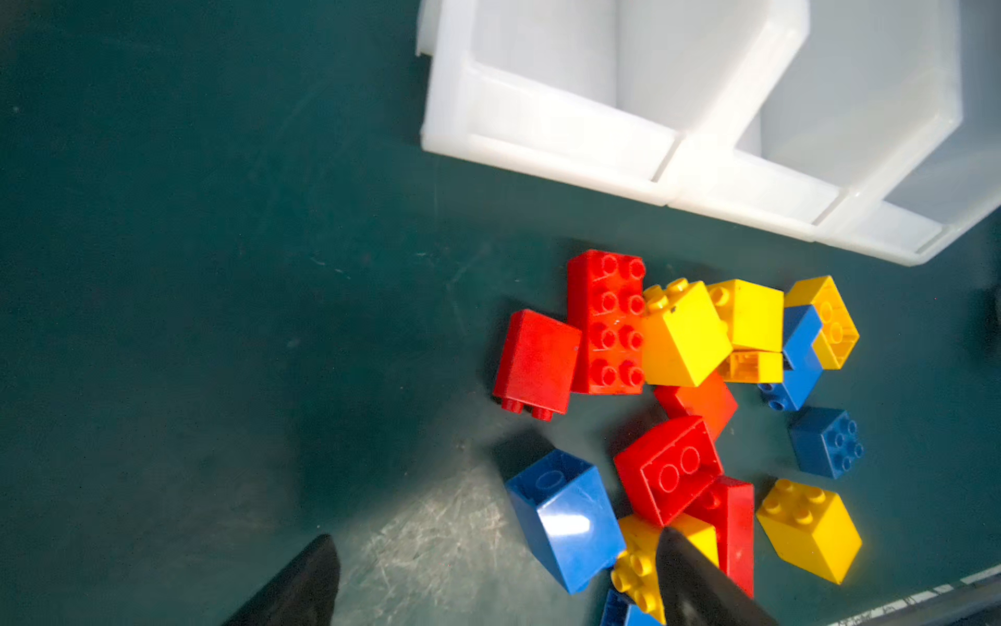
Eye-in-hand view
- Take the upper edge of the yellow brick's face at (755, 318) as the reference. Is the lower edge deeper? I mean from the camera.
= no
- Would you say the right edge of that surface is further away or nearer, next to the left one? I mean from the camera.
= further away
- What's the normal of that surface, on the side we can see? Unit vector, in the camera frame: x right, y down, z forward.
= [0.36, -0.10, -0.93]
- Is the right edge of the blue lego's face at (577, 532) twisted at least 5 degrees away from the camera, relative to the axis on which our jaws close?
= yes
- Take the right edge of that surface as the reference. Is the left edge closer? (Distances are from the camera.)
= yes
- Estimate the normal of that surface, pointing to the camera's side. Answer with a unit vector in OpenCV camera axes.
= [0.37, -0.11, -0.92]
